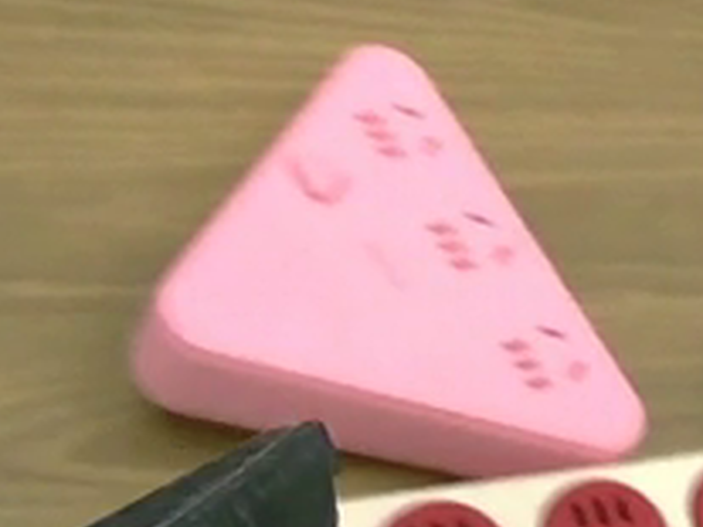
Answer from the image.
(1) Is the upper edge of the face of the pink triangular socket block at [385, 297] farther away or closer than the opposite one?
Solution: Farther away
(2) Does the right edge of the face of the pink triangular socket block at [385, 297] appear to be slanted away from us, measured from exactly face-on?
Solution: Yes
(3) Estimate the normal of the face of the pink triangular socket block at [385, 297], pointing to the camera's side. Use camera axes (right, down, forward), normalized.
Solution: x=0.33, y=-0.56, z=-0.76
